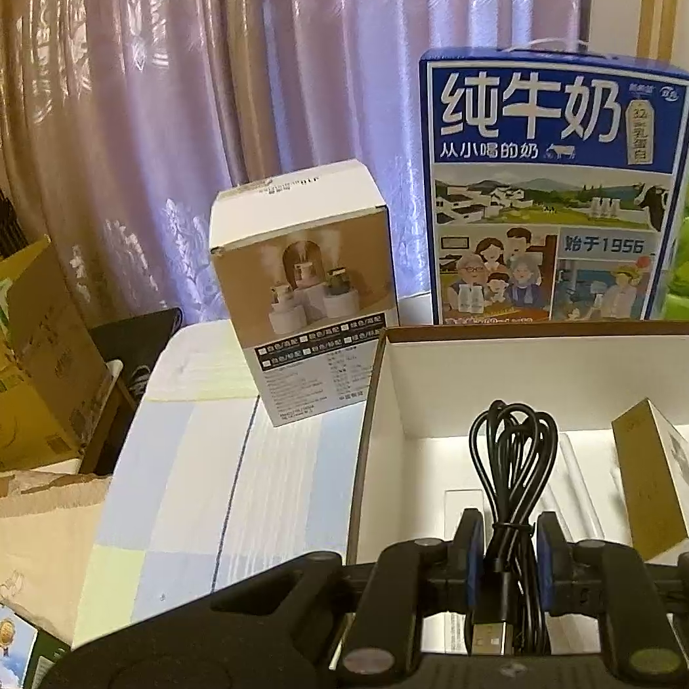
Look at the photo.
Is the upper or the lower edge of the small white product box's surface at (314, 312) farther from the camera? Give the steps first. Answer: Normal (right, down, forward): [0.18, 0.58, -0.80]
Result: Lower
